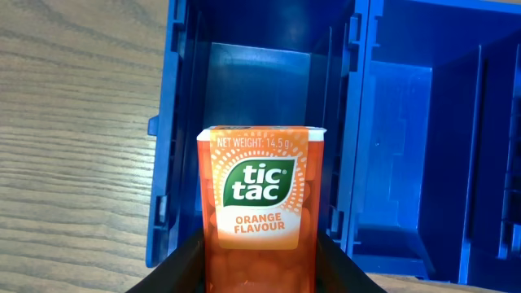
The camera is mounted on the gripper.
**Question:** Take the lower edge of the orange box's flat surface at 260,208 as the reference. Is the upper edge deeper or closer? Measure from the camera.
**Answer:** closer

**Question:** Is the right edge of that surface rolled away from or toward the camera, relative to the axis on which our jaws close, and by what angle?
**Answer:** 5° away

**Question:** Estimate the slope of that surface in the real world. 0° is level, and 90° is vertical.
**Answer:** 7°

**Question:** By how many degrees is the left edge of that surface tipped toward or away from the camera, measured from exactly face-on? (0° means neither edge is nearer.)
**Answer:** 2° toward

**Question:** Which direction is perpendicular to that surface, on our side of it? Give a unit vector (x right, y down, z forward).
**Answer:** x=0.04, y=0.11, z=-0.99

